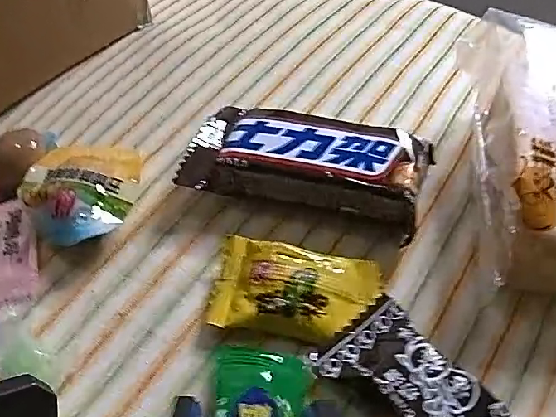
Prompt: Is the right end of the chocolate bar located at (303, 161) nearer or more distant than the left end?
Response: nearer

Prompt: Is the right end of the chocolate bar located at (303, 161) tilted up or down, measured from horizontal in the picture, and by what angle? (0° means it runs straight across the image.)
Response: 9° down

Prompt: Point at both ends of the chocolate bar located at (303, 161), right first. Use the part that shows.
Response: (430, 185) and (176, 143)

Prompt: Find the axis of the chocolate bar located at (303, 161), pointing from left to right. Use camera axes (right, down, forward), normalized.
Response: [0.94, 0.18, -0.28]

